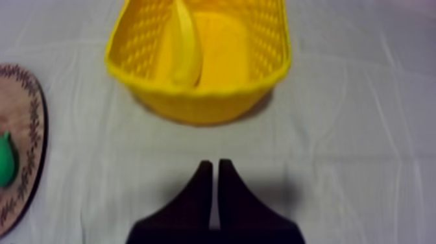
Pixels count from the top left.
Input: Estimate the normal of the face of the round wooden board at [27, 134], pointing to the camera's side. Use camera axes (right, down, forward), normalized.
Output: x=-0.01, y=-0.34, z=-0.94
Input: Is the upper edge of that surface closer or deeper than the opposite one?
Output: Deeper.
